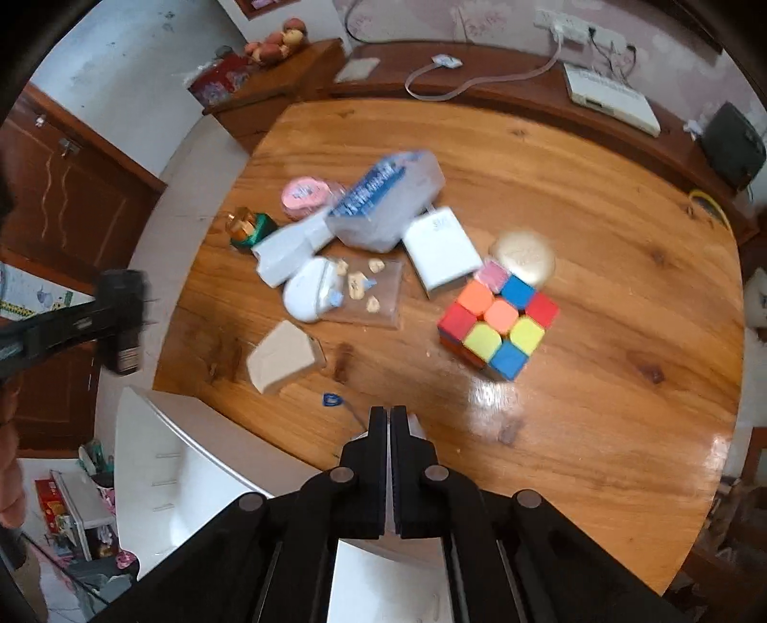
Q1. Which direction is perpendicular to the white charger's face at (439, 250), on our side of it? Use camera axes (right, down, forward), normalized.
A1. x=-0.20, y=-0.25, z=-0.95

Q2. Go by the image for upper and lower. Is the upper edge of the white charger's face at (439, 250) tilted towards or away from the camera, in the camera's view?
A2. away

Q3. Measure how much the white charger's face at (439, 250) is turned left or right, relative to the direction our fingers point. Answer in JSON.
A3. {"direction": "left", "degrees": 12}

